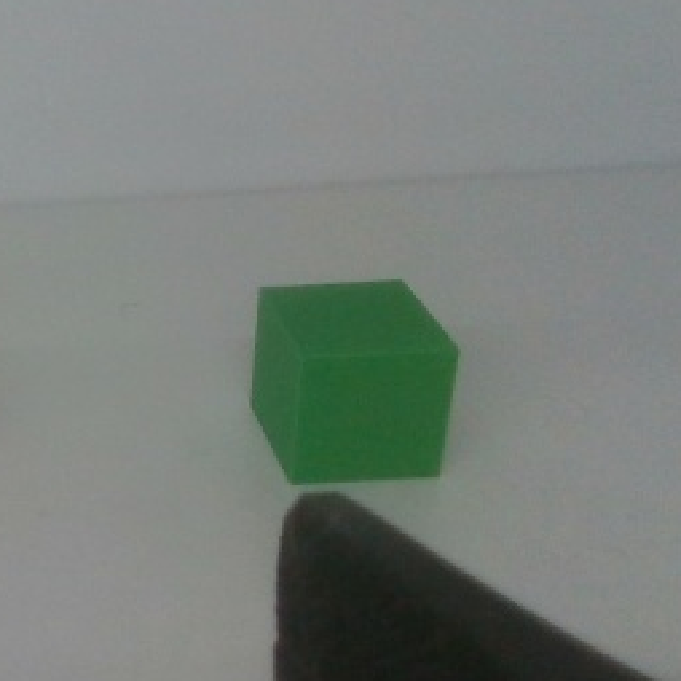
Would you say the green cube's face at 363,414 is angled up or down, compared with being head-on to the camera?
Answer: Down
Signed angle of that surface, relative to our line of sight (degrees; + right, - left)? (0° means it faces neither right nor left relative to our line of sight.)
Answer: 19
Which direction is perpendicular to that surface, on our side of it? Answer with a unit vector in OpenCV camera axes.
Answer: x=0.27, y=0.43, z=-0.86
